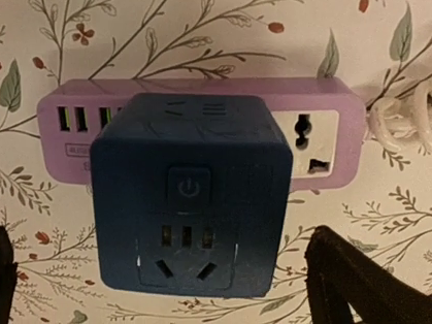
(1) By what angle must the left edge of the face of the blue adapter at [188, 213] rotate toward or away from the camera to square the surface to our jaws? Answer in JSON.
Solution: {"turn": "toward", "degrees": 8}
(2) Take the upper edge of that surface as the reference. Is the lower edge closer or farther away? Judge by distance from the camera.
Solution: farther away
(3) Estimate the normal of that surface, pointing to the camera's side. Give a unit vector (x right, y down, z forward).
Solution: (0.01, 0.40, -0.92)
